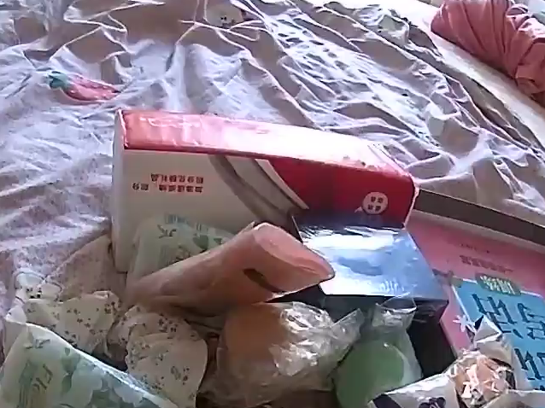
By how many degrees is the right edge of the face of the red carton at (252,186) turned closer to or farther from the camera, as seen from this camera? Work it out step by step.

Normal (right, down, forward): (0.29, 0.23, -0.93)
Result: 15° farther

